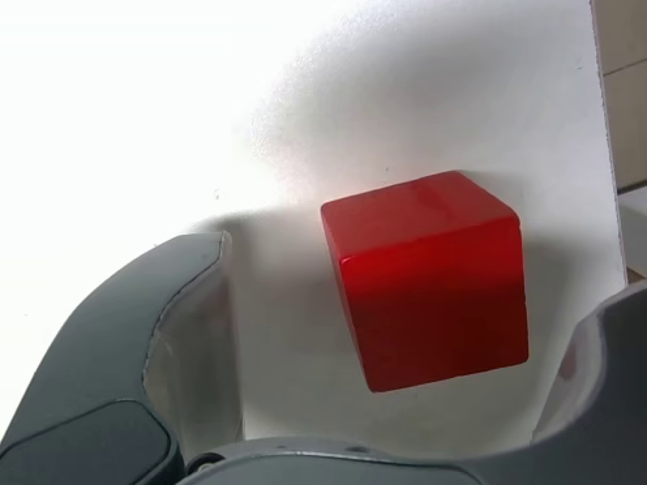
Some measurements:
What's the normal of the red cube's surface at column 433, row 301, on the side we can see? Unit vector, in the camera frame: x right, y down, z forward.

(0.12, 0.33, -0.94)

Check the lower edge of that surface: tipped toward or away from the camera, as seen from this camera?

Away

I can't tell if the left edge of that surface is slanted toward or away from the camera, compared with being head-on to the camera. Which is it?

Toward

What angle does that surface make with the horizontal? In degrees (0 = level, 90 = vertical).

2°

